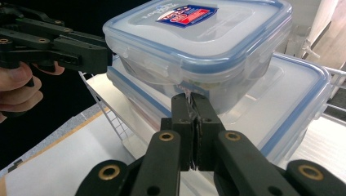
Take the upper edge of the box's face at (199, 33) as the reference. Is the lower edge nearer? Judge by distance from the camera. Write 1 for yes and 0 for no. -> 1
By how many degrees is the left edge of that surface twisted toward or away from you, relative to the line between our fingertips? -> away from me by 8°
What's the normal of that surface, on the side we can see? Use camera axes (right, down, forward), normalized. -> [-0.12, -0.69, -0.71]
